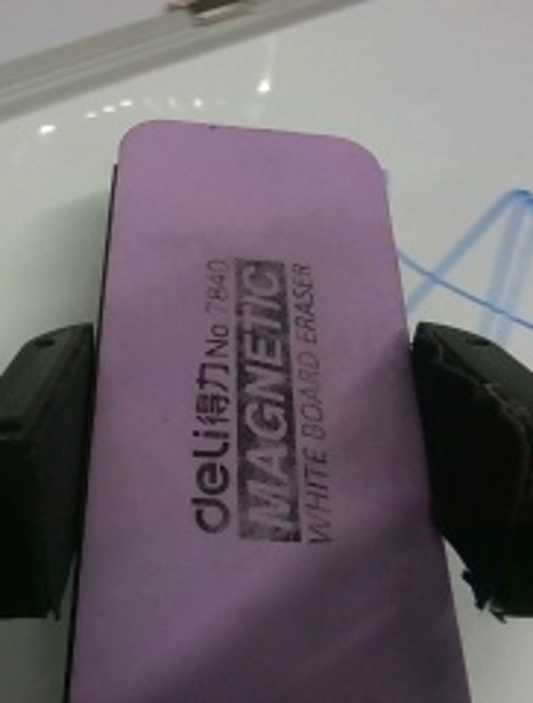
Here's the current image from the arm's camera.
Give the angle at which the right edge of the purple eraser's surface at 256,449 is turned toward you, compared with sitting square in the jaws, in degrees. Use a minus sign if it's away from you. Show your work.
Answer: Normal (right, down, forward): x=0.19, y=-0.44, z=-0.88
Line between the fingertips: x=0.99, y=0.00, z=0.11
Result: -5
